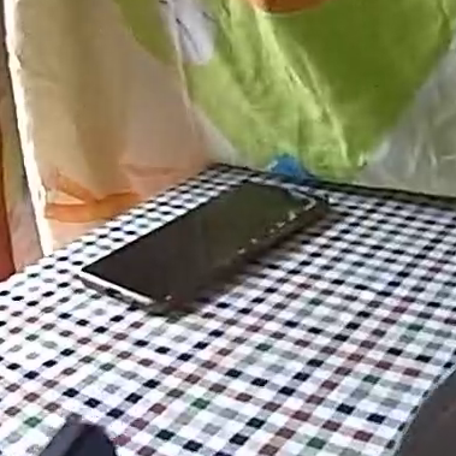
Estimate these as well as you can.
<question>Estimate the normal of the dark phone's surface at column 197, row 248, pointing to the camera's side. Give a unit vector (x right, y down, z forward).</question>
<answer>(-0.11, -0.90, -0.41)</answer>
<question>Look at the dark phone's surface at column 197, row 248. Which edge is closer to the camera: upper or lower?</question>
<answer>the lower edge</answer>
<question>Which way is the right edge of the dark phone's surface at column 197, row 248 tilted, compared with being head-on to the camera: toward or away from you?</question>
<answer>toward me</answer>
